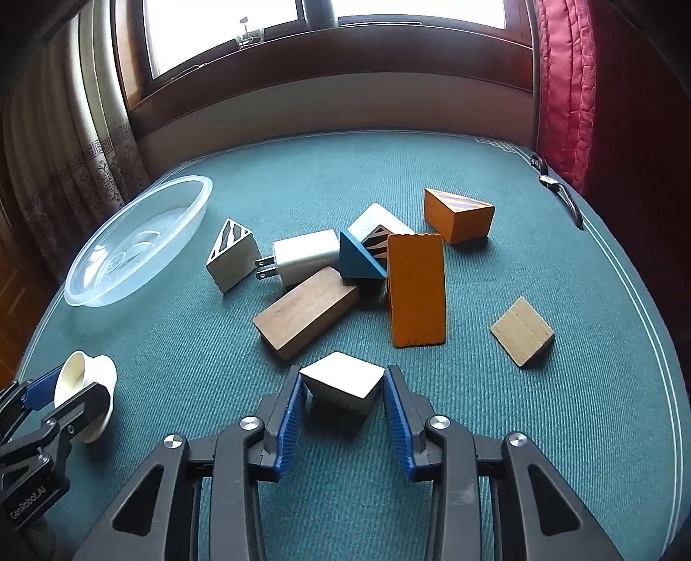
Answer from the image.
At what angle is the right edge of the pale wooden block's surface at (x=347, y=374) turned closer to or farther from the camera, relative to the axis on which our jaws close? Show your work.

Normal (right, down, forward): (0.07, -0.95, -0.30)
Line between the fingertips: (1.00, 0.00, 0.00)
Result: farther by 4°

